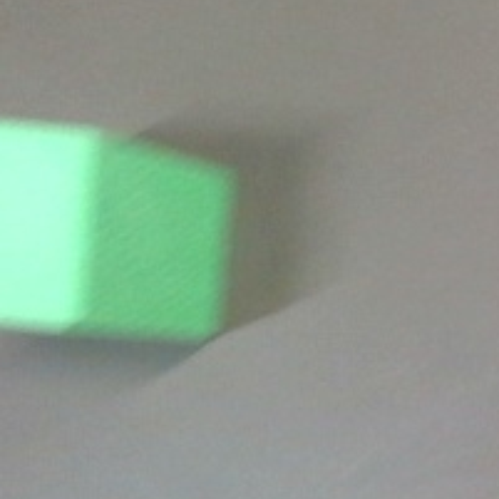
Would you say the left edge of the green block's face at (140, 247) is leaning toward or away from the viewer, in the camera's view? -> toward
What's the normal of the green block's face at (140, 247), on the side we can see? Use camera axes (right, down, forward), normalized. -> x=0.80, y=0.01, z=-0.60
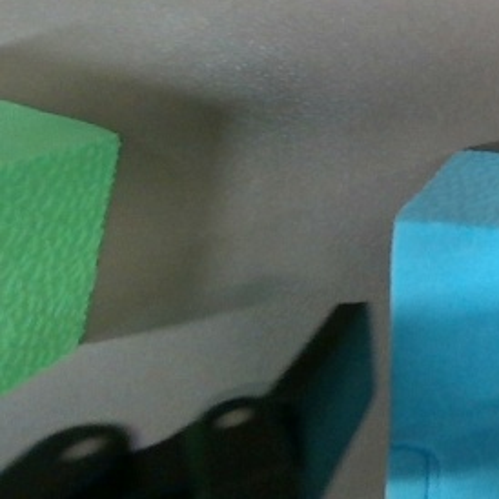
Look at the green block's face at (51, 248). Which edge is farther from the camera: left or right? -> right
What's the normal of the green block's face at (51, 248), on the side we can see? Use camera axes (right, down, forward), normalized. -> x=0.87, y=0.29, z=-0.39
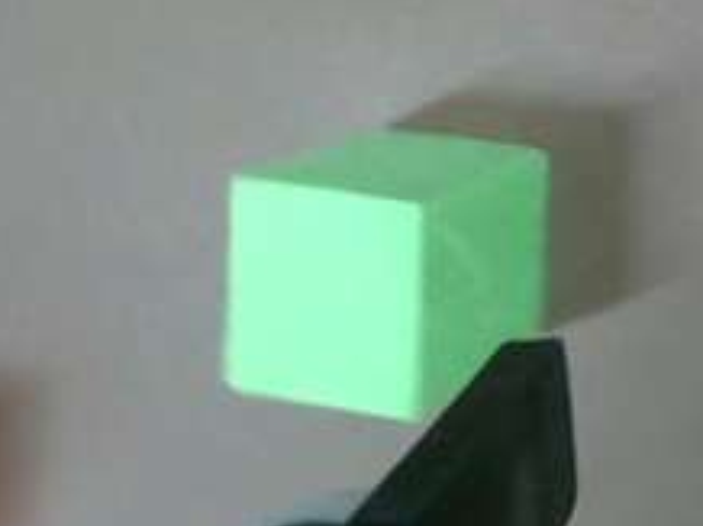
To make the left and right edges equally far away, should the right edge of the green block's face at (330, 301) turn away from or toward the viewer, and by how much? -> turn it 38 degrees away from the viewer
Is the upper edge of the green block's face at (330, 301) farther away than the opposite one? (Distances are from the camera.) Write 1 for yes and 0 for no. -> 0
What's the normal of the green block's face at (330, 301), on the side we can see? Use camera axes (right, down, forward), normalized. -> x=-0.58, y=0.26, z=-0.77
